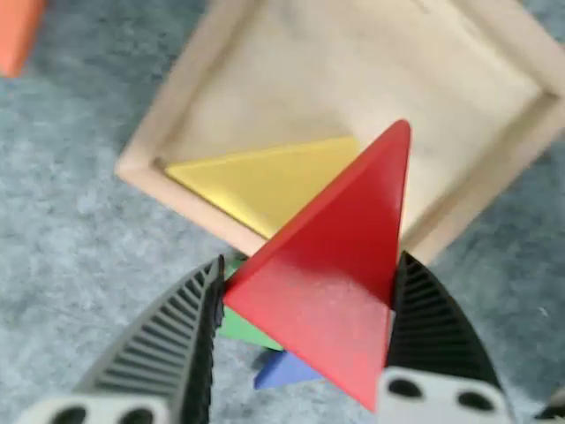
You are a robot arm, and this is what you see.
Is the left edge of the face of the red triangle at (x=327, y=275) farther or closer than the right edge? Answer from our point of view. Closer.
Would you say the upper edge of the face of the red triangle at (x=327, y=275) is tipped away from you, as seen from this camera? No.
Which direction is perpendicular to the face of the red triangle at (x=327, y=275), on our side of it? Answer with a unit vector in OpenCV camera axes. x=0.07, y=0.39, z=-0.92
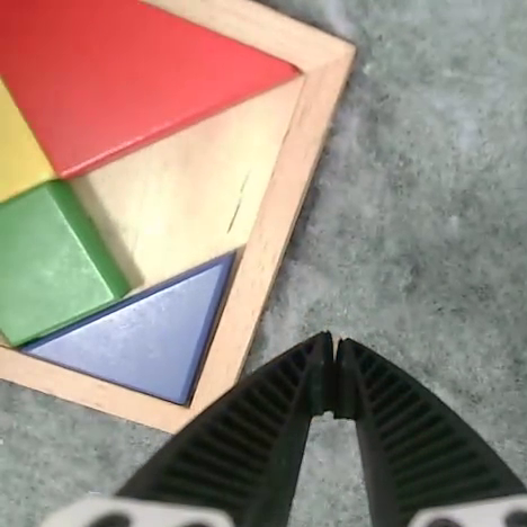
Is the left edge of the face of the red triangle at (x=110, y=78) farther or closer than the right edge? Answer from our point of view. Farther.
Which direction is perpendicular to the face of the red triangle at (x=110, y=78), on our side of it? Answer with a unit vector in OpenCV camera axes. x=-0.17, y=0.19, z=-0.97
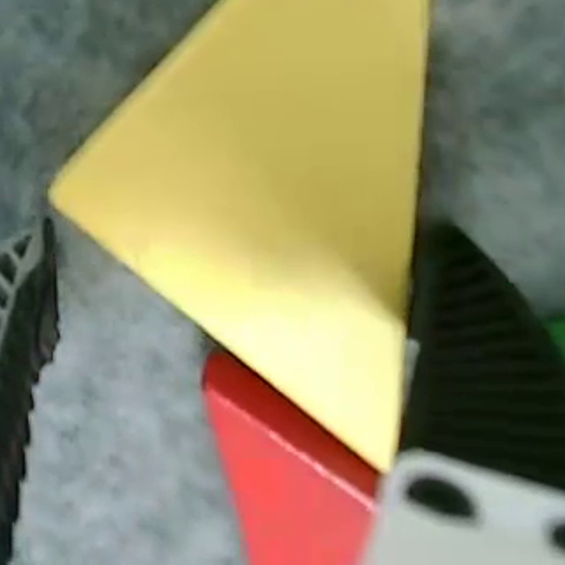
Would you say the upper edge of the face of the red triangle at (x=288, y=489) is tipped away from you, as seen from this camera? No.
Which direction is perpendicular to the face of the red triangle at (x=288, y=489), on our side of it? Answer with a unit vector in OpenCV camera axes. x=-0.11, y=0.59, z=-0.80
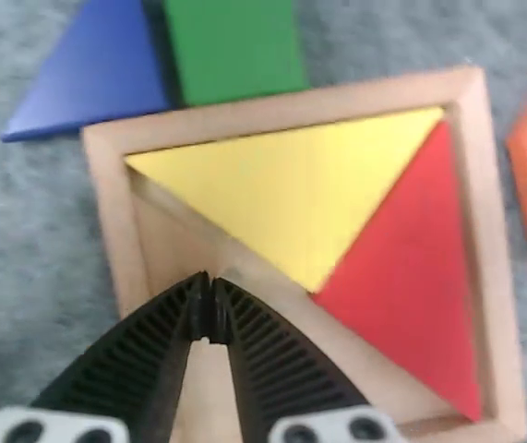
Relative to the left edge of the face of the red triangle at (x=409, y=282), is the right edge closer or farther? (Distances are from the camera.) Farther.
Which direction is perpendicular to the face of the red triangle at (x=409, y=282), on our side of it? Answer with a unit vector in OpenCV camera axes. x=0.16, y=0.03, z=-0.99
